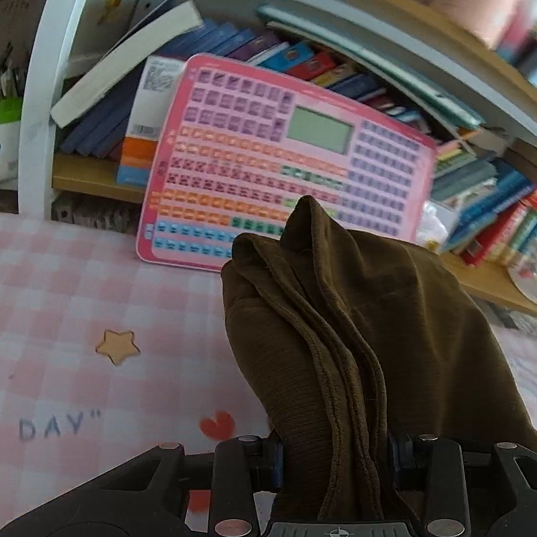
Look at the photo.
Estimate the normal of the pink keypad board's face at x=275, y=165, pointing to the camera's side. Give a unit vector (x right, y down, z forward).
(0.26, 0.17, -0.95)

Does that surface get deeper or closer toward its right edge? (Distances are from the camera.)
deeper

